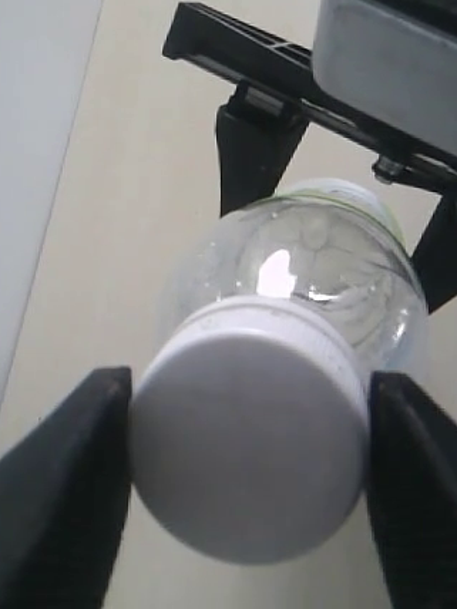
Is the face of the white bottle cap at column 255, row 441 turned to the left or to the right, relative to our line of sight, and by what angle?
8° to the left
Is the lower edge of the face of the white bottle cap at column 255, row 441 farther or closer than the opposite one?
farther
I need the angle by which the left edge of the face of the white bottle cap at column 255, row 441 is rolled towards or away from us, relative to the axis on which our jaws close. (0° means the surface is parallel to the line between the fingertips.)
7° away from us
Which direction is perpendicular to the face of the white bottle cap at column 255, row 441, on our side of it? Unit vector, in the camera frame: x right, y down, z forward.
x=-0.16, y=0.25, z=-0.96
